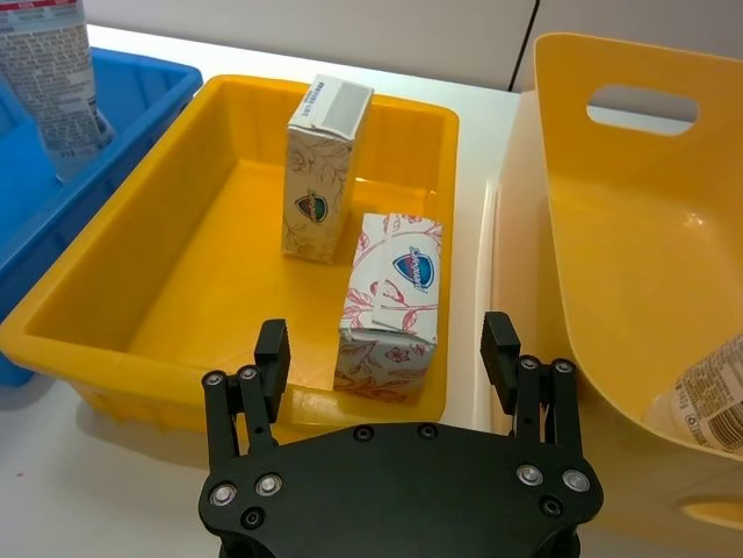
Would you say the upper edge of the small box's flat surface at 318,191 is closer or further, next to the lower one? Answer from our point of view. Closer
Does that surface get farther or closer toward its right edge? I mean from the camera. Closer
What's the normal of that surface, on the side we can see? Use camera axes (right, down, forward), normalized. [-0.20, 0.71, -0.67]
